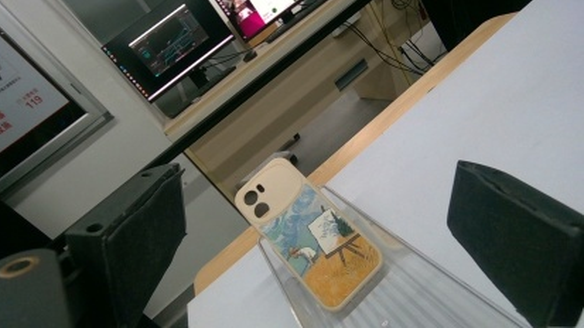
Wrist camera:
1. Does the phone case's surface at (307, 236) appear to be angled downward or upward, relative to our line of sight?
Up
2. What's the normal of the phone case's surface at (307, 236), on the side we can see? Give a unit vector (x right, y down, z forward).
x=-0.20, y=-0.42, z=-0.89
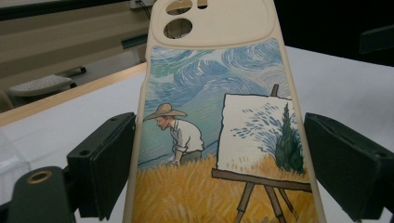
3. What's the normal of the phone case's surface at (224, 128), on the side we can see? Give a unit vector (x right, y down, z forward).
x=-0.06, y=-0.40, z=-0.91
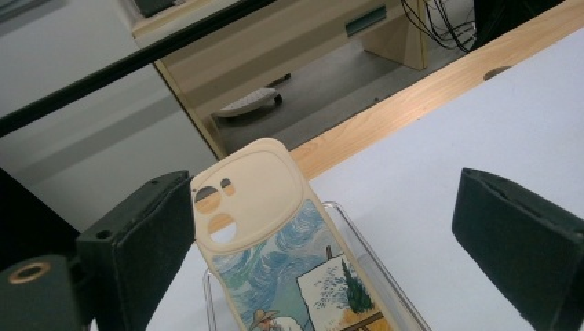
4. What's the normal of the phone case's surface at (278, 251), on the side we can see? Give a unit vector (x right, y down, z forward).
x=-0.05, y=-0.24, z=-0.97
